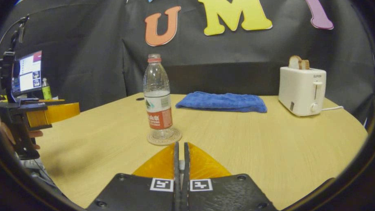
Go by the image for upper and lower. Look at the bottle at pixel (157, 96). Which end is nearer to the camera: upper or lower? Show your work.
Ends: lower (163, 139); upper (153, 54)
Axis, upper to lower (right, down, forward): (0.07, 0.96, 0.28)
Result: upper
